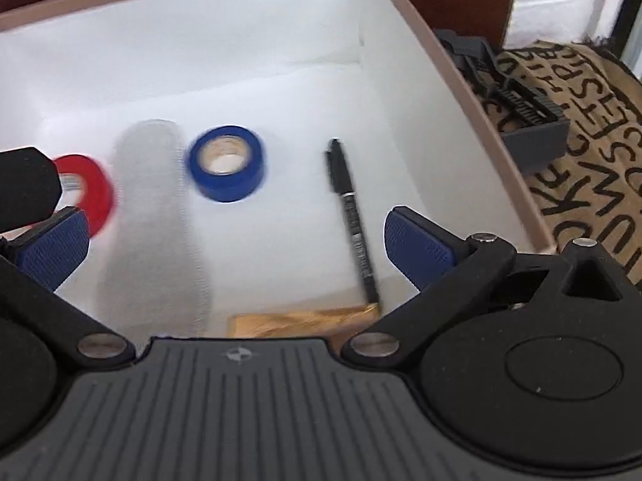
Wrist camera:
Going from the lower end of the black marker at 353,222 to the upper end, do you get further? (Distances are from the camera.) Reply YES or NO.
YES

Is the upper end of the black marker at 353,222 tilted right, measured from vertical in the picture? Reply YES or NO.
NO

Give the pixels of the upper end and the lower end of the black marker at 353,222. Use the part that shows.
329,140 and 375,305

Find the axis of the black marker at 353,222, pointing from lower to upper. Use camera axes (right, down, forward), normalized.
x=-0.22, y=-0.89, z=0.40

